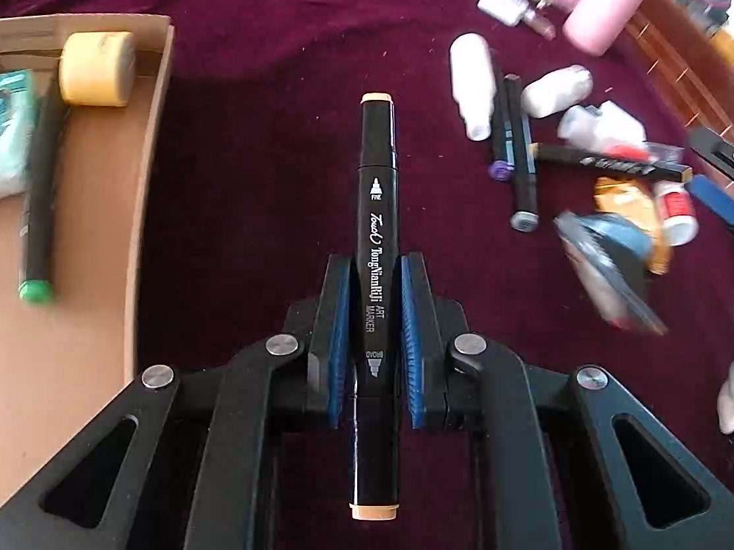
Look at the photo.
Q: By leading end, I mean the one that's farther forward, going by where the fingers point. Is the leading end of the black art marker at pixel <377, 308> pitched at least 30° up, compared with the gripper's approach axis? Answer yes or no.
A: yes
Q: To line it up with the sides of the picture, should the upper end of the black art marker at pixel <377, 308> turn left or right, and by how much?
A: turn it 1° left
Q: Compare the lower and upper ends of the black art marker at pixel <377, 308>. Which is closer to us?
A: the lower end
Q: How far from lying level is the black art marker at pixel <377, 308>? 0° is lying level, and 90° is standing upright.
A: 5°
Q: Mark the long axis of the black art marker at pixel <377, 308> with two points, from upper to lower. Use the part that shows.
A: <381, 92> and <371, 520>
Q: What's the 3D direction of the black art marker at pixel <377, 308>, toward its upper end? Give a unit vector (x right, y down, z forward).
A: (0.03, -0.95, 0.30)
